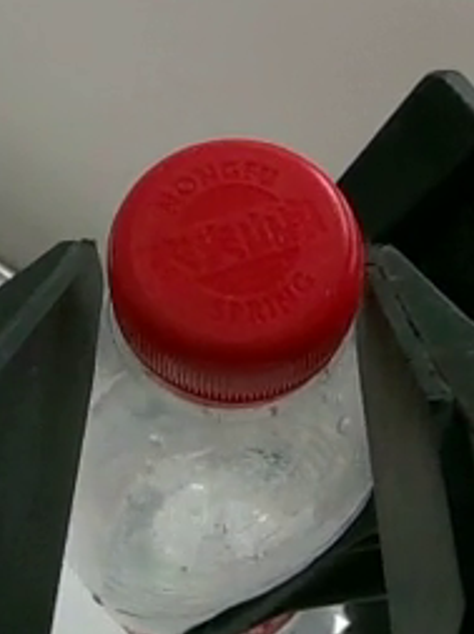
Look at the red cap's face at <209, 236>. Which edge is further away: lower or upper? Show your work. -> Normal (right, down, forward): (0.03, -0.29, -0.96)
Result: the upper edge
